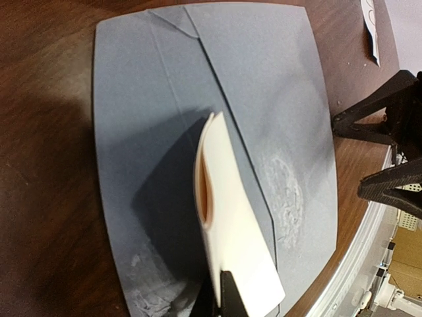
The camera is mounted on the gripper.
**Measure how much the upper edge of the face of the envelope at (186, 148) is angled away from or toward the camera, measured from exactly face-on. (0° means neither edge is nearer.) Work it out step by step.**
Normal (right, down, forward): (0.57, 0.12, -0.81)
Result: 5 deg toward

